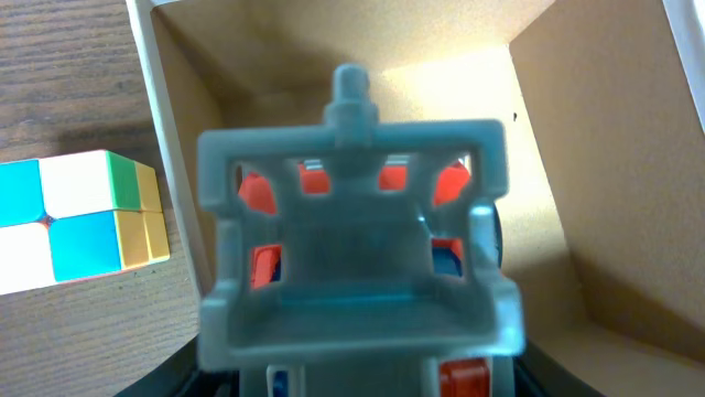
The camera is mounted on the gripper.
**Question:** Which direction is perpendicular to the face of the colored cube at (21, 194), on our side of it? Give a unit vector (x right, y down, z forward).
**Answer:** [0.13, -0.09, -0.99]

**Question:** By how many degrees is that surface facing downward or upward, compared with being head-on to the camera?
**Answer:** 7 degrees up

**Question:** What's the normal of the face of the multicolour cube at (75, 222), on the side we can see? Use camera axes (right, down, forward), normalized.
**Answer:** [0.13, -0.09, -0.99]

